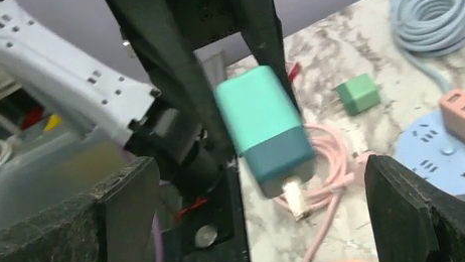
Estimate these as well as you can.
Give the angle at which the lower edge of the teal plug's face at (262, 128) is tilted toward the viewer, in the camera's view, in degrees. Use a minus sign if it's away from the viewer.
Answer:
21
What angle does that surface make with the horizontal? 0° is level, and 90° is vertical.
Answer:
29 degrees
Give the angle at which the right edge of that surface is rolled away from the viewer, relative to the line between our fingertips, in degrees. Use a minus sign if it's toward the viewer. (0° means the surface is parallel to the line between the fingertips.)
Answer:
-5
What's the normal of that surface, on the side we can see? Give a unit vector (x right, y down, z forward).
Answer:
(-0.18, -0.35, -0.92)
